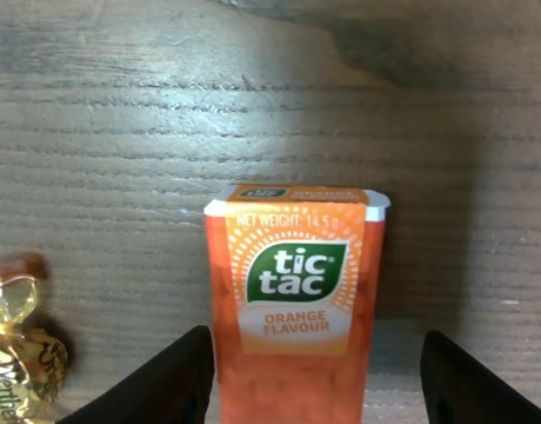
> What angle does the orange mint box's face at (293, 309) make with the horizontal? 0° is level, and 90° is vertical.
2 deg
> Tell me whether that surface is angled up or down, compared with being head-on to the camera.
down
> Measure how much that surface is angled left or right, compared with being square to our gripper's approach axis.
2 deg right
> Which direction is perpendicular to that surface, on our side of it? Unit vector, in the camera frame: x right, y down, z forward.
[-0.12, 0.29, -0.95]
